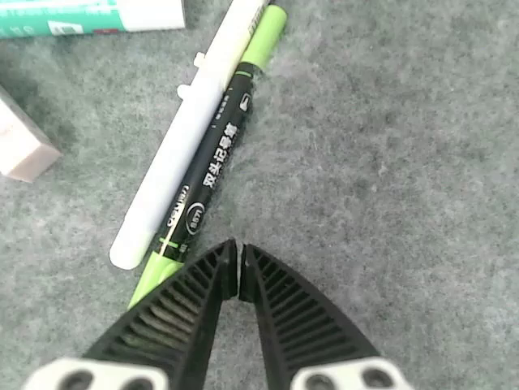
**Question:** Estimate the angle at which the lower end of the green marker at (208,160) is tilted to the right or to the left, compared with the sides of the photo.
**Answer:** to the left by 24°

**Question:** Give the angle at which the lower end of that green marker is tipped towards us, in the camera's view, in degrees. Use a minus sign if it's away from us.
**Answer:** 8

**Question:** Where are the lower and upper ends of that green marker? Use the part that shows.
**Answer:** (141,312) and (276,5)

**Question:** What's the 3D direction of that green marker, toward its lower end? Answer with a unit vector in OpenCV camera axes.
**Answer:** [-0.39, 0.92, -0.09]

